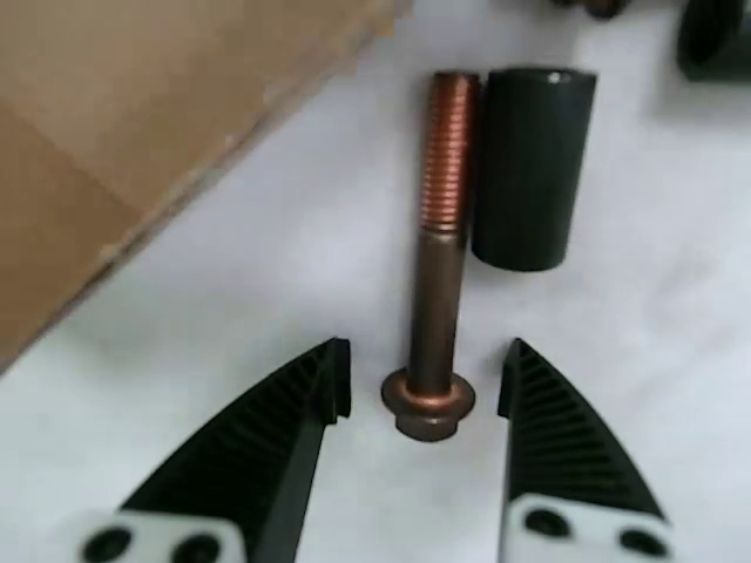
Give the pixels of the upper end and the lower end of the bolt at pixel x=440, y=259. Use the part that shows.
x=453, y=71 and x=428, y=441
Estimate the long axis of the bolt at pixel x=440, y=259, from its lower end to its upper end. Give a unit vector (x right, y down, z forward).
[0.02, -0.94, -0.35]
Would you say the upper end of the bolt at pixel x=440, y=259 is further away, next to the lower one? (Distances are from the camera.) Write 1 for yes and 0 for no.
0
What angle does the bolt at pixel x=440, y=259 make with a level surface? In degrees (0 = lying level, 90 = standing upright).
3 degrees
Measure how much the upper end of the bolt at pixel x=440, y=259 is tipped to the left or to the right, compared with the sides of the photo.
to the right by 4 degrees
